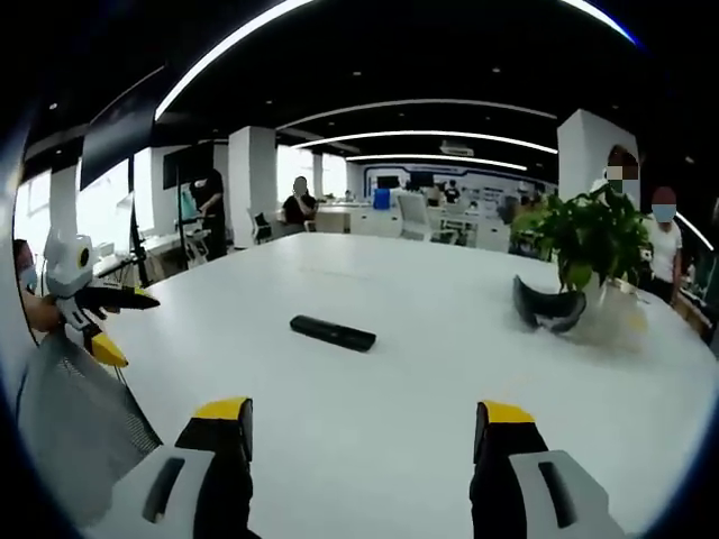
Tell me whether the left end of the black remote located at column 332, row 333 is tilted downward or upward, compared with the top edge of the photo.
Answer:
Up
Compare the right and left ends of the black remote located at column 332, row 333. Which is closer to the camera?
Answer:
Right
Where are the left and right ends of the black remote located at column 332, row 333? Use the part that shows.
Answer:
column 291, row 320 and column 374, row 345
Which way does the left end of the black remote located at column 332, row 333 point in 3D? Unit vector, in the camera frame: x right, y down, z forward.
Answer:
[-0.90, -0.13, 0.42]
